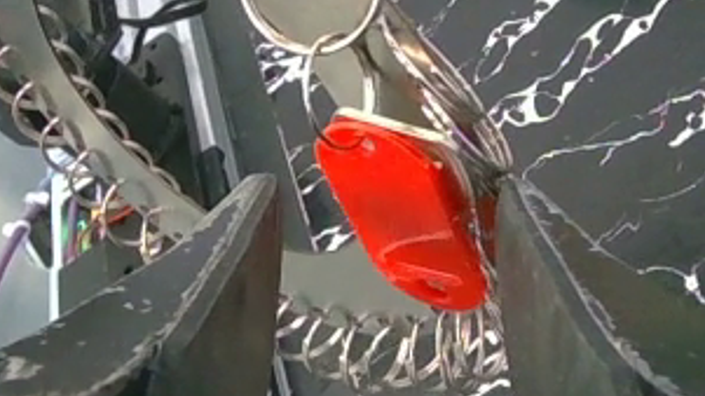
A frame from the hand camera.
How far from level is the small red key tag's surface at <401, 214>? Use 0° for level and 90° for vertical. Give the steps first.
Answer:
Normal (right, down, forward): x=-0.39, y=0.67, z=-0.63
Up: x=-0.51, y=-0.49, z=-0.71
Result: 72°.
